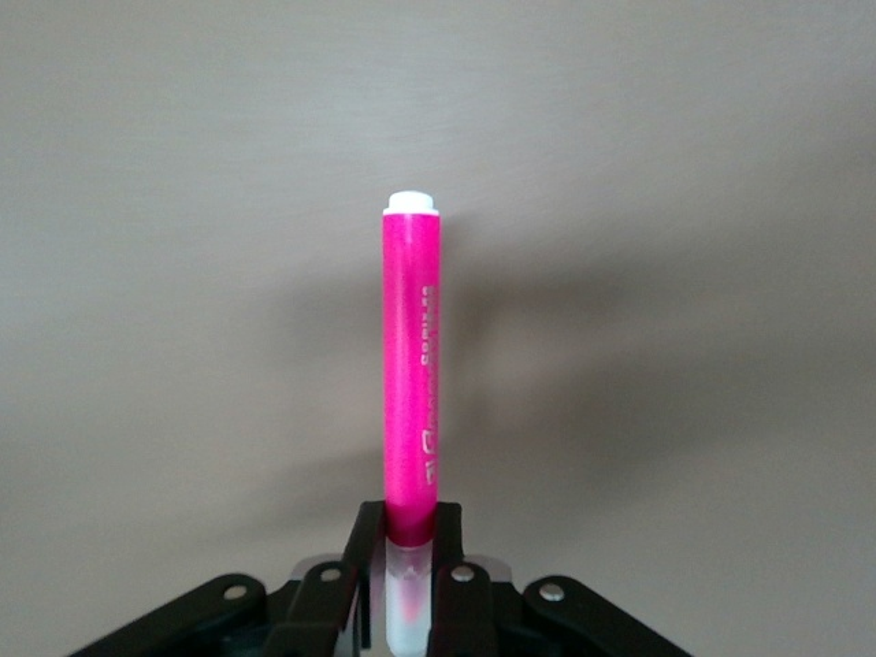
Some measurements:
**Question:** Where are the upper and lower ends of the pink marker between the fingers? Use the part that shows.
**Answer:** (415, 192) and (407, 546)

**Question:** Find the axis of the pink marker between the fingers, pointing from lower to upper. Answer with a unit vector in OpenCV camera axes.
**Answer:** [0.03, -0.99, -0.15]

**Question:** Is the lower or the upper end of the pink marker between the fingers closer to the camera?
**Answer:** upper

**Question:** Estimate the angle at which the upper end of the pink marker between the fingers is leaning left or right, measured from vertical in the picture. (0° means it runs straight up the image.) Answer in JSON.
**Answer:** {"direction": "right", "degrees": 1}

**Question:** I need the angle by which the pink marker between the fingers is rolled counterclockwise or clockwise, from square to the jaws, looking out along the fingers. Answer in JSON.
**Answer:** {"direction": "clockwise", "degrees": 3}

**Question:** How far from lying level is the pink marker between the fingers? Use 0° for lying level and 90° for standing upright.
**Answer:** 5 deg

